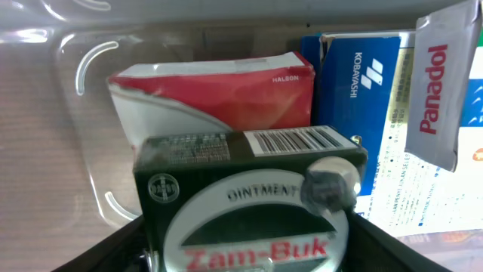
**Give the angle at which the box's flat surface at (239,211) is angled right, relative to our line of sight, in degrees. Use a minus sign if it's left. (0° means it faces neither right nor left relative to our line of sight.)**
7

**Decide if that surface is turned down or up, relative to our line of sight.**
down

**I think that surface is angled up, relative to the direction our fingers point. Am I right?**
yes

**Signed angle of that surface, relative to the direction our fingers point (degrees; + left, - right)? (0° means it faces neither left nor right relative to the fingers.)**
-7

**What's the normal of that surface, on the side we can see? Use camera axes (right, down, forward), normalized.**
x=0.11, y=0.28, z=-0.95

